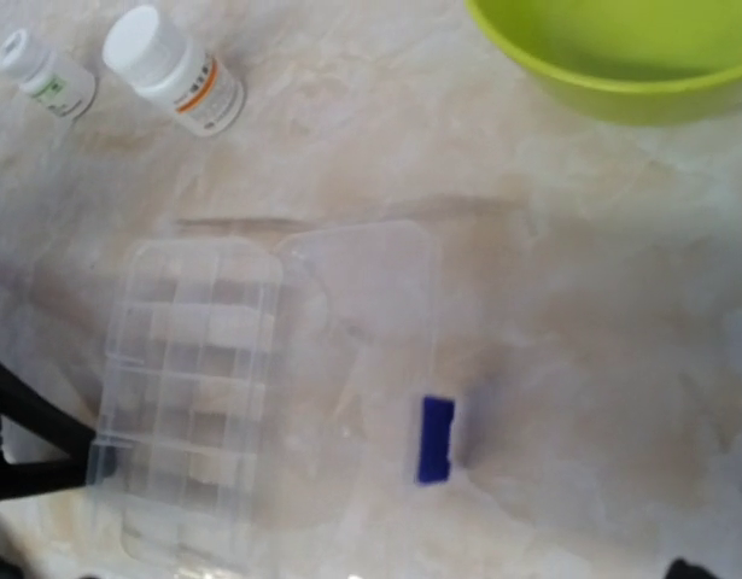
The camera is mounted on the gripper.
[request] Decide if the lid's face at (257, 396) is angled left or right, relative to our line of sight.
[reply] Left.
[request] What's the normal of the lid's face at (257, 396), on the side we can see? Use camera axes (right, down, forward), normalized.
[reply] (-0.39, -0.26, -0.88)
